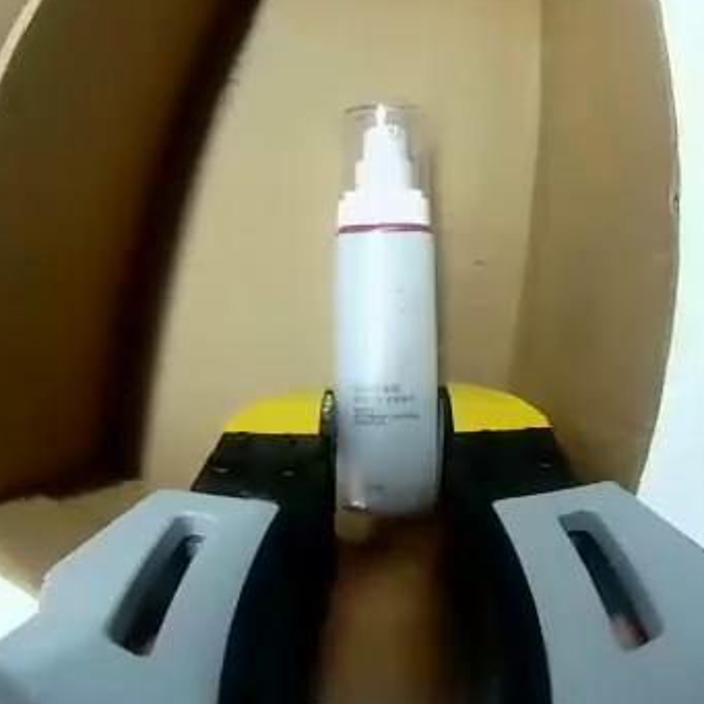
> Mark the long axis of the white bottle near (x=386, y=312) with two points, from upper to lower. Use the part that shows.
(x=381, y=106) and (x=390, y=515)
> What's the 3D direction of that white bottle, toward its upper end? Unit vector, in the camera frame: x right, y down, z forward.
[0.00, -1.00, 0.06]
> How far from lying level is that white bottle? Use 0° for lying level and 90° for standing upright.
10°.
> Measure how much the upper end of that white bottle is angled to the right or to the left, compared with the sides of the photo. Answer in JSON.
{"direction": "left", "degrees": 1}
